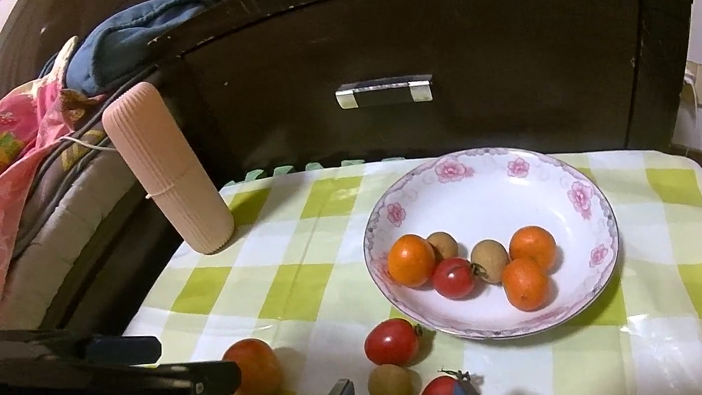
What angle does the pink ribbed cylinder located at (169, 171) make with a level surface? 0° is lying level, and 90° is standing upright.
86 degrees

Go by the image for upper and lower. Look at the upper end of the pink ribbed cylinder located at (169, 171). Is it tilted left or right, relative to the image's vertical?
left

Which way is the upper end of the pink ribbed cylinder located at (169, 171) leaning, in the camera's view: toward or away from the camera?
toward

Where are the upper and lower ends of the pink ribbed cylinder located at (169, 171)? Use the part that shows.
(122, 94) and (222, 246)

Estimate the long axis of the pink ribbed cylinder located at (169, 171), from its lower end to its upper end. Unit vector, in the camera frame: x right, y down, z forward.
x=-0.29, y=-0.76, z=-0.58

